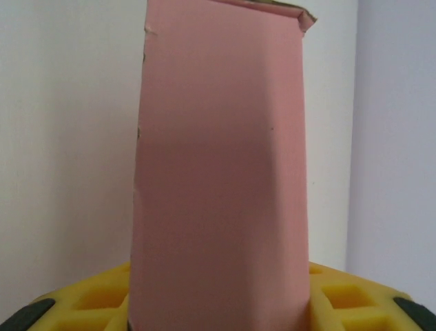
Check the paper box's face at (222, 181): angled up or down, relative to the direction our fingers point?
up
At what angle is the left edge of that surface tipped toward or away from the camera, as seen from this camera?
9° toward the camera
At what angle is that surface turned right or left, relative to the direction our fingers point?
11° right
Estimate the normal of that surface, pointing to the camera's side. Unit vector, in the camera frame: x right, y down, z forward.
x=0.15, y=-0.12, z=-0.98
